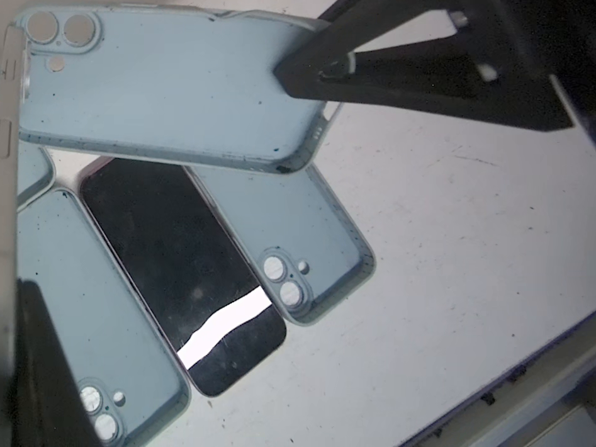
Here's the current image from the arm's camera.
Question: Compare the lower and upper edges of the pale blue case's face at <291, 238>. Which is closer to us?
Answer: upper

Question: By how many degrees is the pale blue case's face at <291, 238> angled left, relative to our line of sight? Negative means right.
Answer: -34

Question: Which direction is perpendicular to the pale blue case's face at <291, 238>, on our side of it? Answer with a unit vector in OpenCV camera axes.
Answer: x=0.56, y=0.10, z=-0.82

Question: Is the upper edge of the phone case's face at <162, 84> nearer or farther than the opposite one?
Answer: nearer

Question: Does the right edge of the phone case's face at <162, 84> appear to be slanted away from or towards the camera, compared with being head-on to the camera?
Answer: away

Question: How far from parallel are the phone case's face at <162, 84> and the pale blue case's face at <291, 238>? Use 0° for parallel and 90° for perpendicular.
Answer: 36°

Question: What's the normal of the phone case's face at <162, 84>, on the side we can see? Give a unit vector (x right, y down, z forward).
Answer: x=0.41, y=0.66, z=-0.63

